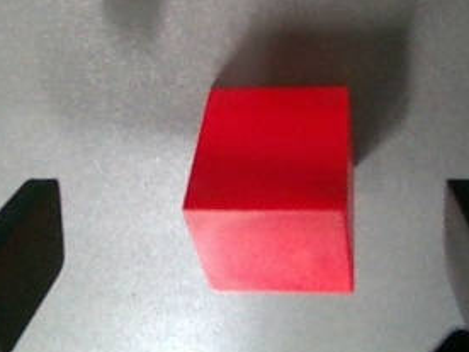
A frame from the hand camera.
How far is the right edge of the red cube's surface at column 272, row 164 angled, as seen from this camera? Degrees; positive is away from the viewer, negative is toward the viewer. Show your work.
Normal (right, down, forward): (-0.18, -0.58, -0.80)
Result: -10
